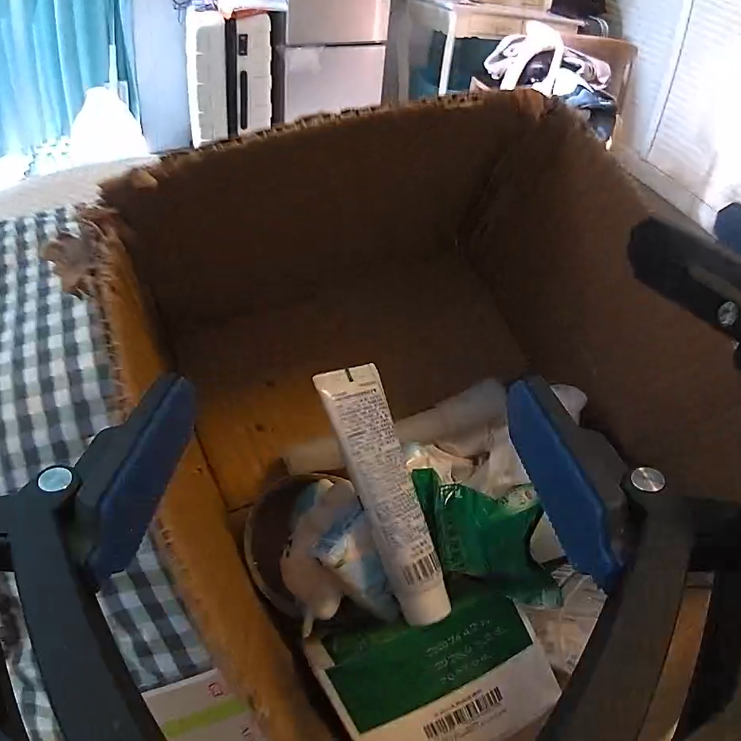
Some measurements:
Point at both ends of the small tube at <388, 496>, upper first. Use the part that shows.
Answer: <343, 366> and <435, 622>
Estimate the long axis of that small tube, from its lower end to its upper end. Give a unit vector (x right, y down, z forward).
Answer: [-0.33, -0.93, 0.17]
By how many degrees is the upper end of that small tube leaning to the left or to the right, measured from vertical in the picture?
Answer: Left by 20 degrees
